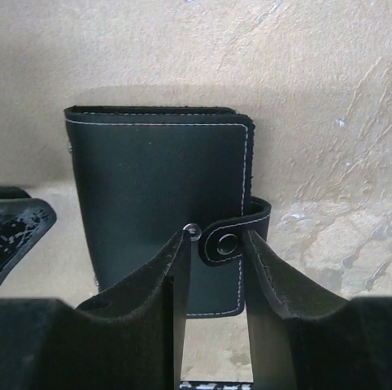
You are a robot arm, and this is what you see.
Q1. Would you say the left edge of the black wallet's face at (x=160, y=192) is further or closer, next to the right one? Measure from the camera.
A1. Further

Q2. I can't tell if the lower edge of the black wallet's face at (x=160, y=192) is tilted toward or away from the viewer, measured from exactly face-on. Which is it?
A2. Away from the viewer

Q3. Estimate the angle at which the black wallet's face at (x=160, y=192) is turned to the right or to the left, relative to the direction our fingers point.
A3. 2° to the left

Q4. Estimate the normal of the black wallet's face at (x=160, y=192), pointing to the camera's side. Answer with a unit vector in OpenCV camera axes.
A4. (-0.09, 0.42, -0.90)

